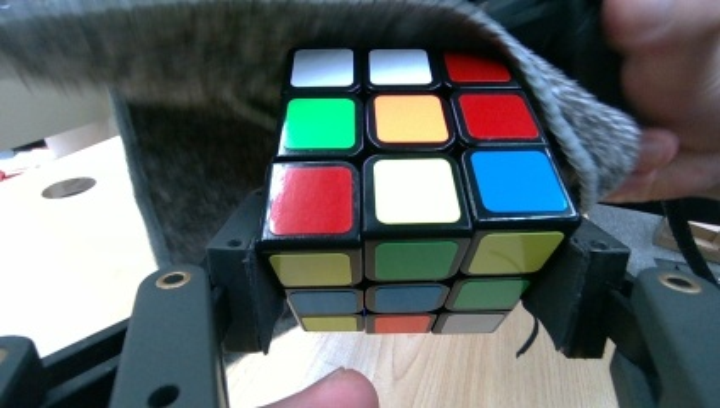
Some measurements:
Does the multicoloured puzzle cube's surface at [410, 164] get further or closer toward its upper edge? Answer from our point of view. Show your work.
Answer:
Normal (right, down, forward): x=-0.03, y=-0.52, z=-0.85
Result: Further
